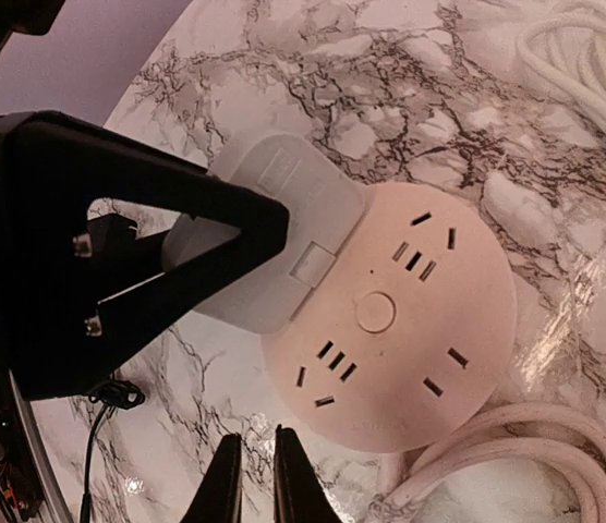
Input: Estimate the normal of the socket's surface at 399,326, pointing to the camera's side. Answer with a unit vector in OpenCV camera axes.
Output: (-0.49, -0.25, -0.84)
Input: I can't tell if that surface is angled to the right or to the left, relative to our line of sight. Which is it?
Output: Left.
